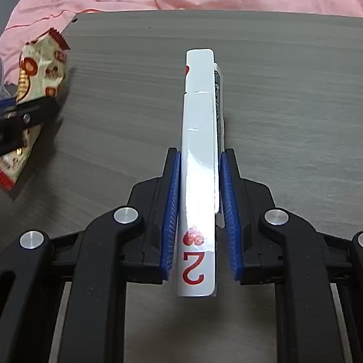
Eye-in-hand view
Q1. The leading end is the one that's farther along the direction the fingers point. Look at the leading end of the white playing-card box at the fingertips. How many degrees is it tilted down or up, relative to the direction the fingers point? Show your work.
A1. Ends: upper [205, 49]; lower [192, 297]
Axis, lower to upper (right, down, forward): x=0.08, y=-0.89, z=0.46
Fingers: x=0.06, y=-0.55, z=0.83
Result: 29 degrees up.

